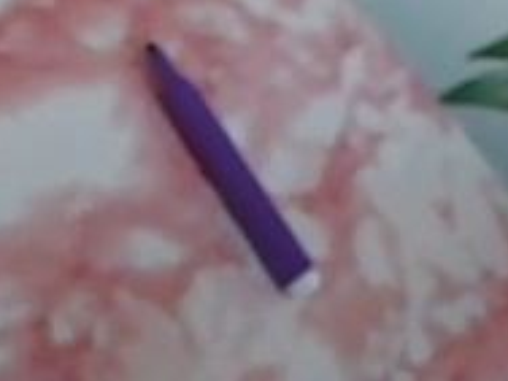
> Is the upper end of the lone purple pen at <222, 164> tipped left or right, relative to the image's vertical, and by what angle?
33° left
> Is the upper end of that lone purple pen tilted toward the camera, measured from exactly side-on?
no
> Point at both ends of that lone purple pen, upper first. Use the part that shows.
<146, 45> and <299, 283>
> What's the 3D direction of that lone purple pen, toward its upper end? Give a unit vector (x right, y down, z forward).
(-0.53, -0.83, 0.17)
